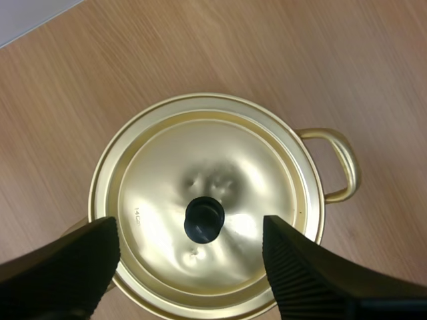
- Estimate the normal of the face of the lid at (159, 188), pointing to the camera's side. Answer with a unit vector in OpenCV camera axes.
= [-0.05, 0.05, -1.00]
